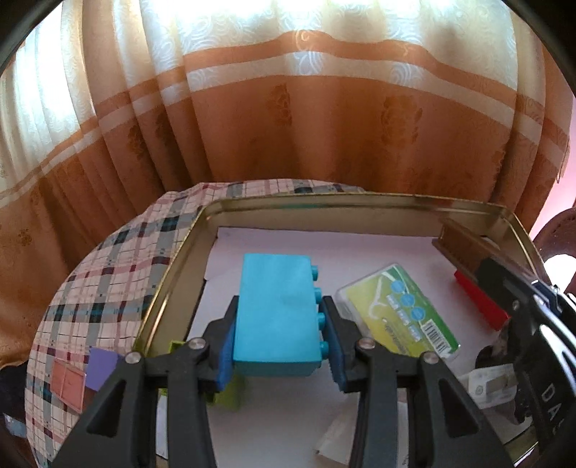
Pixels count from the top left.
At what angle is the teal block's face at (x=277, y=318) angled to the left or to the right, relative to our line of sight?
to the right by 3 degrees

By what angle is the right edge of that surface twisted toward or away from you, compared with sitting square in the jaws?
away from me by 3 degrees

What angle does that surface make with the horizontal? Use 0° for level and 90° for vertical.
13 degrees

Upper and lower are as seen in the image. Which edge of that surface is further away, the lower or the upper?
the upper edge

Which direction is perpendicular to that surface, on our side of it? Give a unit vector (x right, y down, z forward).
[0.09, -0.73, -0.68]

